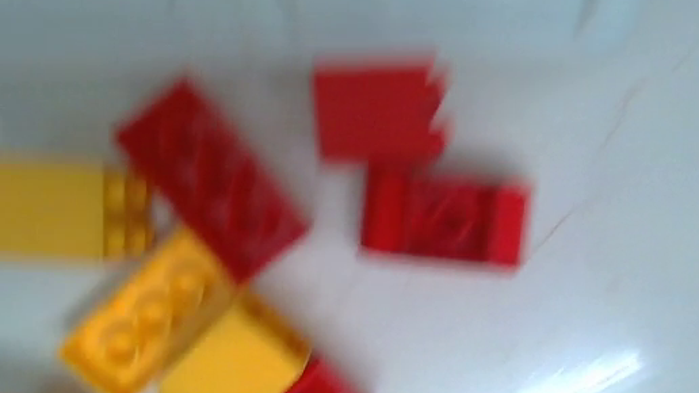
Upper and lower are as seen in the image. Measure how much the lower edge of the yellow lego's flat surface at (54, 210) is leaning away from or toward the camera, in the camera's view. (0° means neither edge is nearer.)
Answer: Away from the camera by 3°
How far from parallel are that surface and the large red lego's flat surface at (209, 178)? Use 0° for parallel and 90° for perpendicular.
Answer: 3°
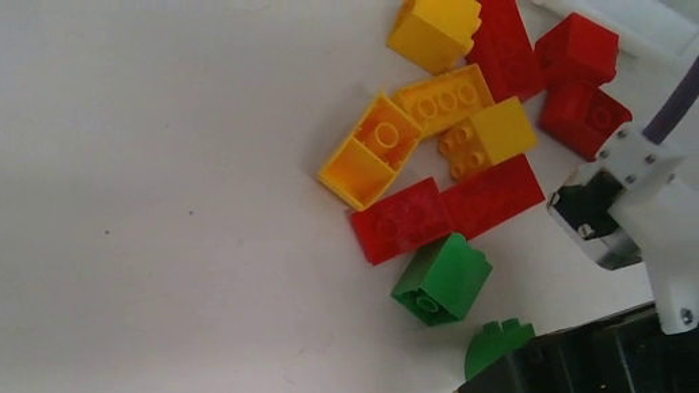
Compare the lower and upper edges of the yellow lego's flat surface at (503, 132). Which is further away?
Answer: The upper edge
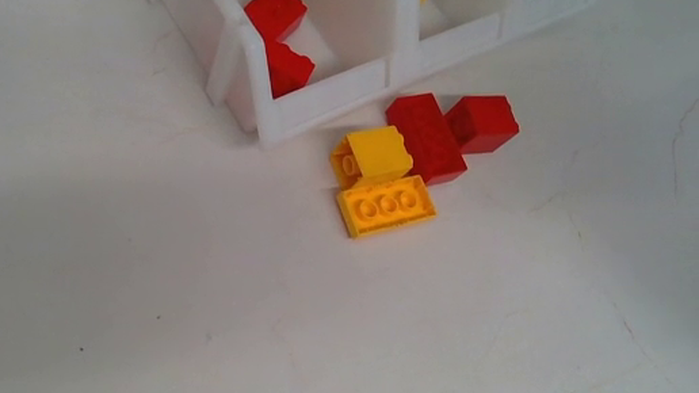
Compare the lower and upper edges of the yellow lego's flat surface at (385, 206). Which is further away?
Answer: The upper edge
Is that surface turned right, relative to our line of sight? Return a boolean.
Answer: True
